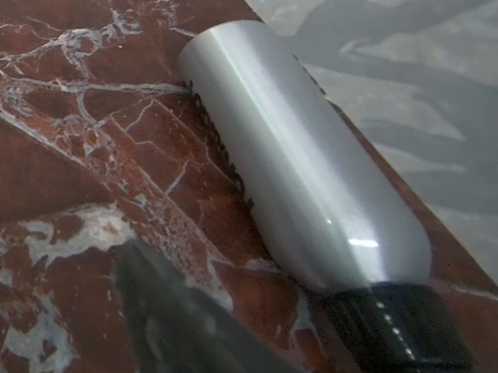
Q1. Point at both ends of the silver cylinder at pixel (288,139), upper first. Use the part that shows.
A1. (219,25) and (381,289)

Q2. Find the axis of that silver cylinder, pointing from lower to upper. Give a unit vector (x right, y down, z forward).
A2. (-0.32, -0.89, 0.33)

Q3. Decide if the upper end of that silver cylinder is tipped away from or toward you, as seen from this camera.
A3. away

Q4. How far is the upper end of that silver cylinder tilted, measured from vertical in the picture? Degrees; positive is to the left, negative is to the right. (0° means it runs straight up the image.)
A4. 31

